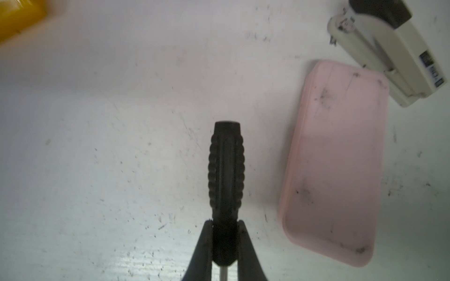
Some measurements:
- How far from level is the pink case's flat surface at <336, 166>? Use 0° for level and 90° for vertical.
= 1°
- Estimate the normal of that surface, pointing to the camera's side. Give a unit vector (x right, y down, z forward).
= (-0.01, -0.21, -0.98)
